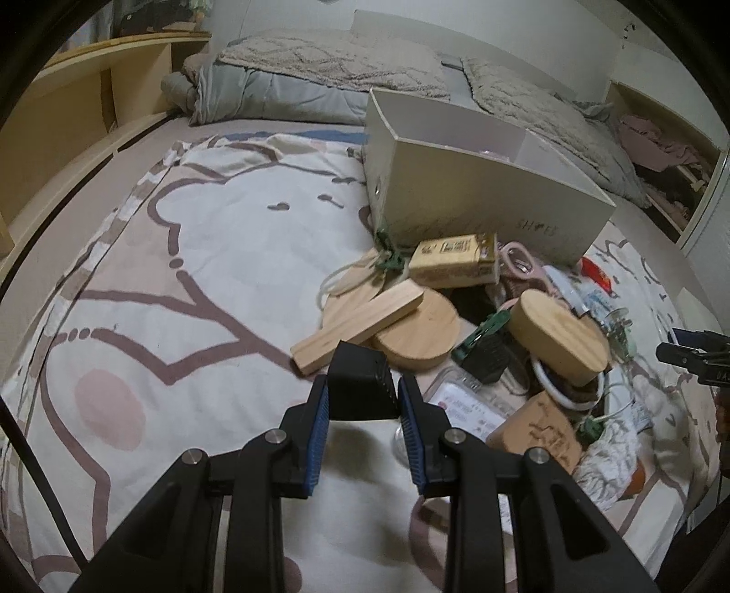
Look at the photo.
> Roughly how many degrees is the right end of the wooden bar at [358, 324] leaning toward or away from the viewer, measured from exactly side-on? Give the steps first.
Ends: right [422, 285]; left [294, 362]
Axis, left to right (right, down, forward): (0.83, -0.47, 0.29)
Result: away by 14 deg
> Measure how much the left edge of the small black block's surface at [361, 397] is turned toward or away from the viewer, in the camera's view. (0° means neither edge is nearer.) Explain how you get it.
Normal (right, down, forward): (-0.05, 0.30, -0.95)
Result: away by 4 deg
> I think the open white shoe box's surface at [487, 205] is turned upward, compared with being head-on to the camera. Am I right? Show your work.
Normal (right, down, forward): (0.07, 0.79, -0.61)
Result: nope
